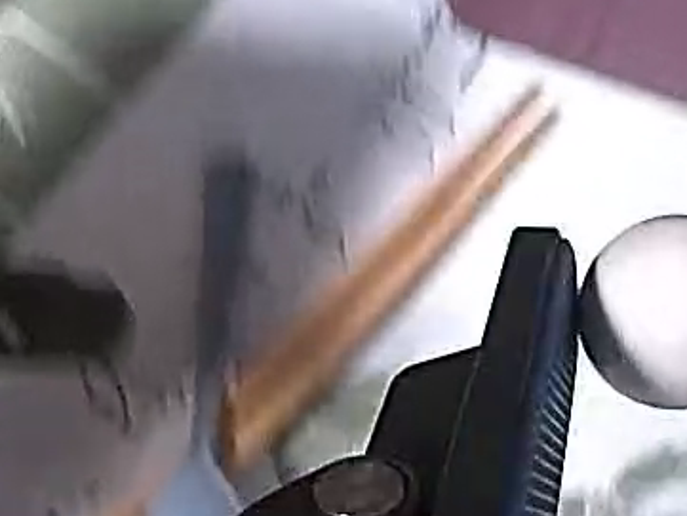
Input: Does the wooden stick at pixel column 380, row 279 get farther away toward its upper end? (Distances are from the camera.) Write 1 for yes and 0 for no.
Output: 1
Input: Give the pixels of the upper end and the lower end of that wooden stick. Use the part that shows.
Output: column 545, row 94 and column 216, row 463
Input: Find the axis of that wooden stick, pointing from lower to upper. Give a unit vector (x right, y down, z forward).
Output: x=0.66, y=-0.71, z=0.25
